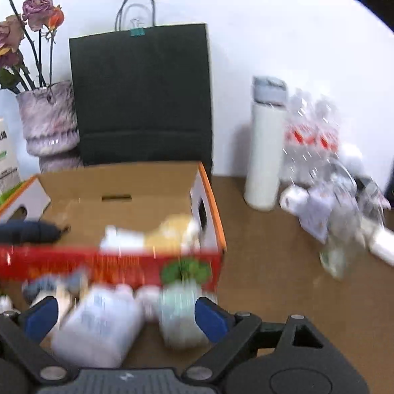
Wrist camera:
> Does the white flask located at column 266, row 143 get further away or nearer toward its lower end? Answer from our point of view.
further away
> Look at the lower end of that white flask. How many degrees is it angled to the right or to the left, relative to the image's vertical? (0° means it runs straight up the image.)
to the left by 5°
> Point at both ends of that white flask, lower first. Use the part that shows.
column 257, row 210 and column 269, row 76
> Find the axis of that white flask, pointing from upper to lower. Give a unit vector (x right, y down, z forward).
[-0.03, 0.88, 0.47]
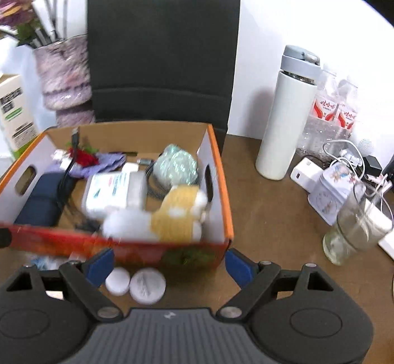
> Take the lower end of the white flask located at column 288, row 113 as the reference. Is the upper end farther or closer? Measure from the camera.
closer
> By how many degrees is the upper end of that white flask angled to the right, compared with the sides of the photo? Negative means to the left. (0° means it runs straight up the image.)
15
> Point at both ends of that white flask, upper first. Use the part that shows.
column 302, row 48 and column 267, row 178
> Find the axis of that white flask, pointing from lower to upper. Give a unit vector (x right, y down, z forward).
[0.09, -0.75, -0.65]
